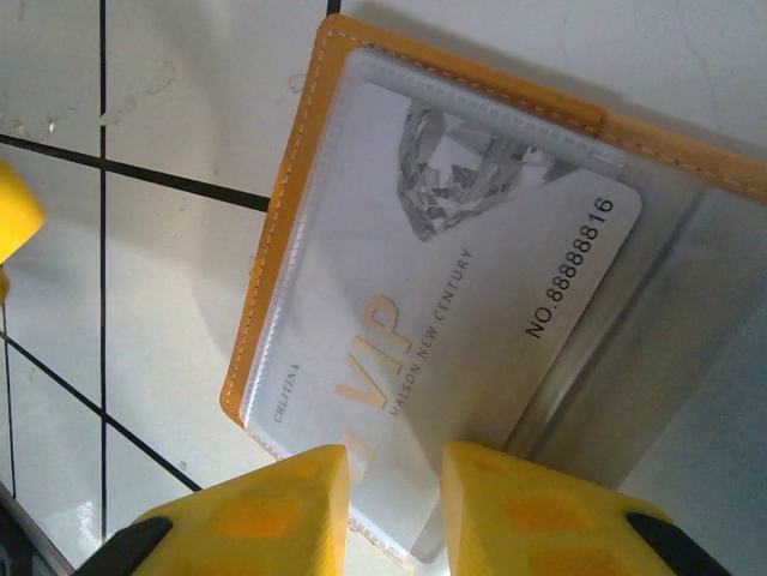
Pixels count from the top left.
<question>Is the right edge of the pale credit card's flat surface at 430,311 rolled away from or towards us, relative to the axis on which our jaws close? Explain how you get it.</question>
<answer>Normal (right, down, forward): x=-0.52, y=0.14, z=-0.84
Line between the fingertips: x=1.00, y=-0.02, z=-0.01
Result: Towards us.</answer>
